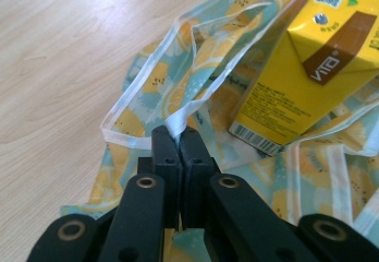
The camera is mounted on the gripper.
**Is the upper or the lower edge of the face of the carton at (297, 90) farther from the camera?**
lower

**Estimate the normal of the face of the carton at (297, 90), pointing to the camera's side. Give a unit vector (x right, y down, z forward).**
(-0.51, 0.74, -0.44)

